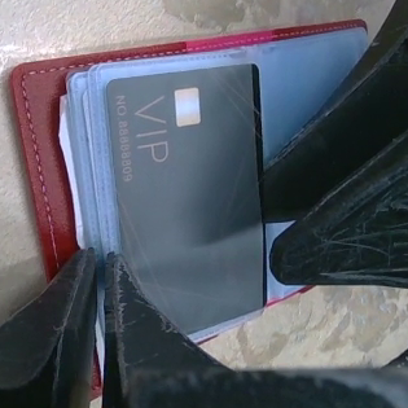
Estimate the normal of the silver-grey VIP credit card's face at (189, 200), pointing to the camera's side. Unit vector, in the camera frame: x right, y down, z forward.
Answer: (0.58, 0.14, -0.80)
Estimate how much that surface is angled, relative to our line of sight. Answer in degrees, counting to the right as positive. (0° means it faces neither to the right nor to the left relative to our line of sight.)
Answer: 35
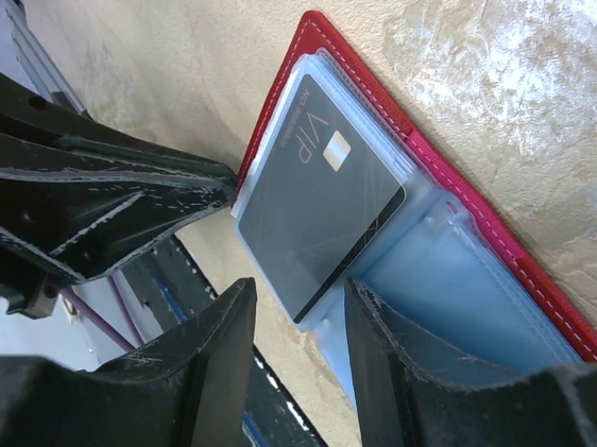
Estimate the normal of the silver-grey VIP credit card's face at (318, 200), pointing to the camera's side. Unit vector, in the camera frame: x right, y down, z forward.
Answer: (-0.78, 0.22, -0.58)
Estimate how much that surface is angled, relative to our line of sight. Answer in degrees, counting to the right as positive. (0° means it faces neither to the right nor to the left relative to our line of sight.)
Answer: -50
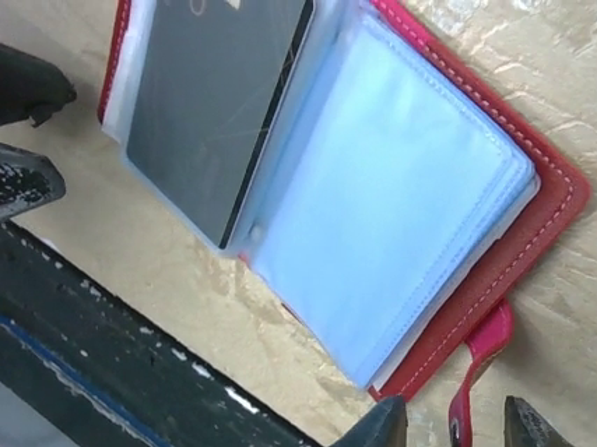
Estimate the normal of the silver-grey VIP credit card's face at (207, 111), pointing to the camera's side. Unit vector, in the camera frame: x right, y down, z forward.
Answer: (-0.68, 0.17, -0.72)
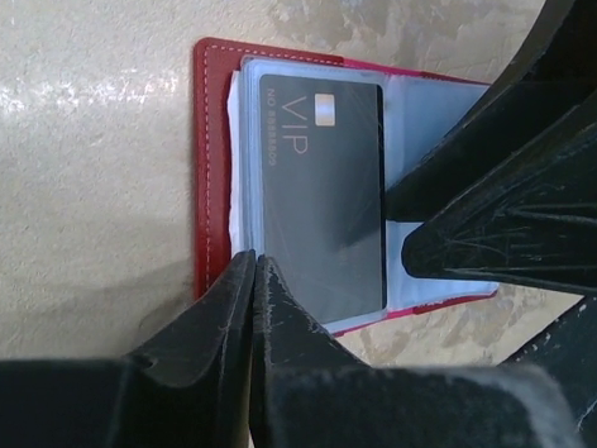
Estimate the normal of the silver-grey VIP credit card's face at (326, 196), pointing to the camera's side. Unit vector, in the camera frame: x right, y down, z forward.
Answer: (0.56, 0.07, -0.82)
